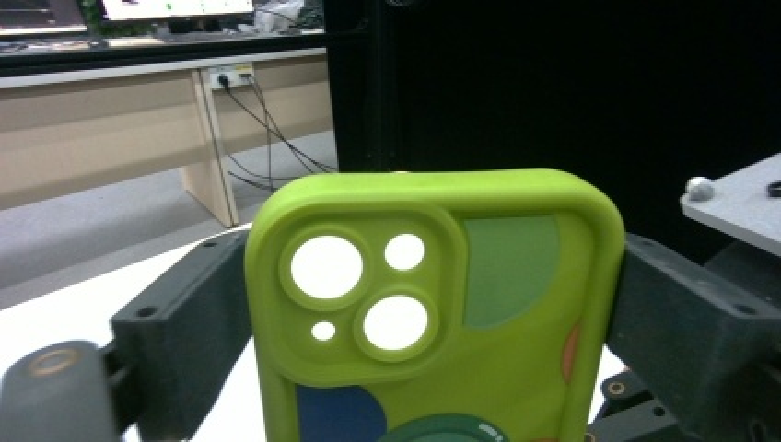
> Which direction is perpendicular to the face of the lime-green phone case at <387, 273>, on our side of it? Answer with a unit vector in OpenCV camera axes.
(0.11, 0.28, -0.95)
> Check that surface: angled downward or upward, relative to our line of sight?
down
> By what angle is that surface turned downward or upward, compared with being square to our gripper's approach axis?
up by 1°
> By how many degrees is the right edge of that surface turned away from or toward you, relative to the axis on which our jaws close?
away by 6°
